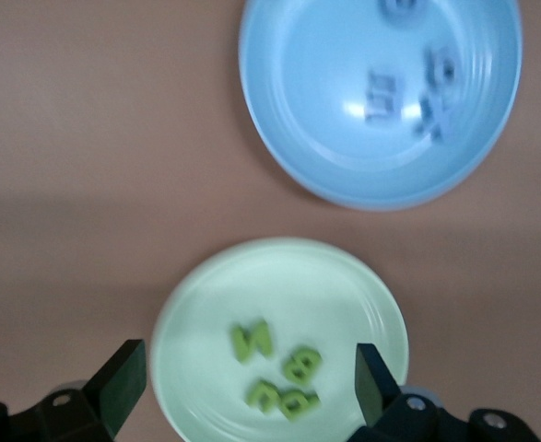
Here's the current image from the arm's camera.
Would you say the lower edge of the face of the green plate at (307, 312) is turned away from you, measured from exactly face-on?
yes
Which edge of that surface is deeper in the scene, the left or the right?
the right edge
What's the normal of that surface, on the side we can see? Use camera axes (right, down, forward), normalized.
[0.07, 0.16, -0.99]
